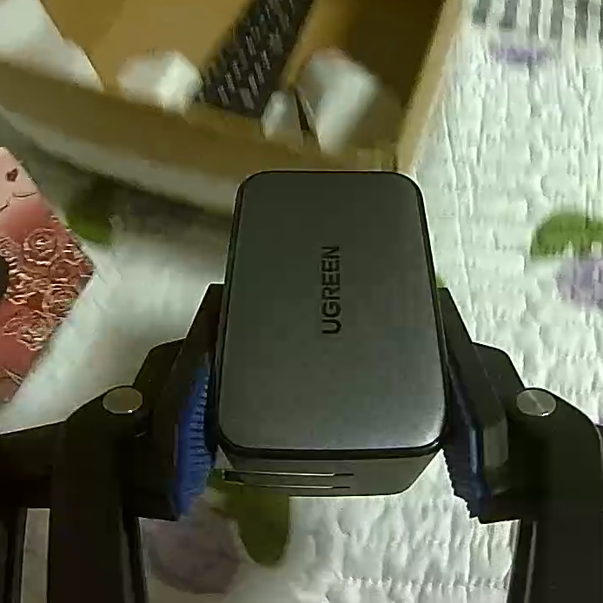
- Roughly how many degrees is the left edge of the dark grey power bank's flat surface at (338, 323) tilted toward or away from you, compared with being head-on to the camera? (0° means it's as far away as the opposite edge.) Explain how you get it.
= Normal (right, down, forward): (-0.06, -0.48, -0.87)
Result: Away from me by 1°
